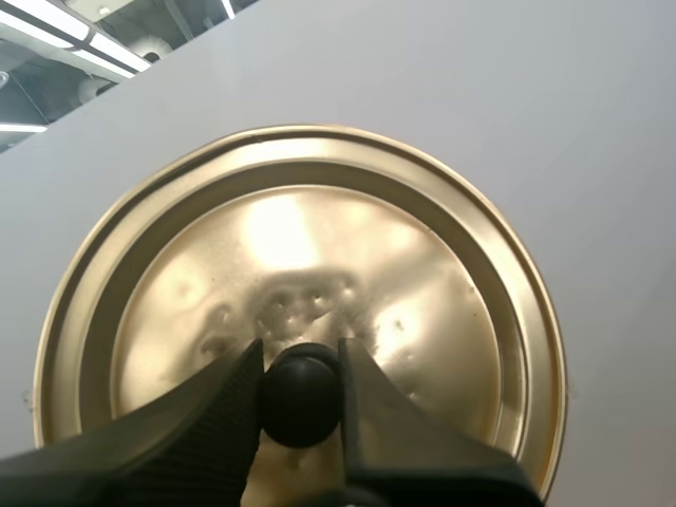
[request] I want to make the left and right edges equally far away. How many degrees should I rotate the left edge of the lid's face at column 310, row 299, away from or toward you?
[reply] turn it 6° toward me
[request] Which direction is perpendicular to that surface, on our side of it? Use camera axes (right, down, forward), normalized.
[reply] (-0.04, -0.06, -1.00)
